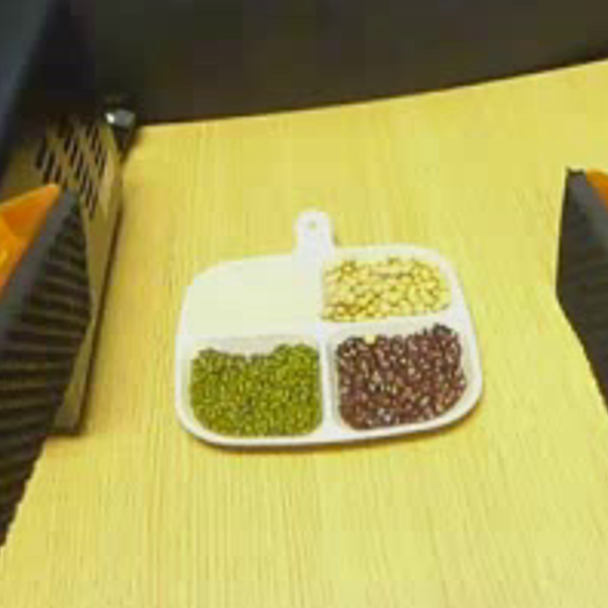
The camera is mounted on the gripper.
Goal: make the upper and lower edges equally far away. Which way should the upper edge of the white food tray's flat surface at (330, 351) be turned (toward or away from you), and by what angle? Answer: turn it toward me by 33°
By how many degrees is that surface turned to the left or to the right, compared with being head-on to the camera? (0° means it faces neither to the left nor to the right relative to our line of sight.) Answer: left by 9°
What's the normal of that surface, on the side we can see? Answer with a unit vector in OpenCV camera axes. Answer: [-0.15, -0.58, -0.80]
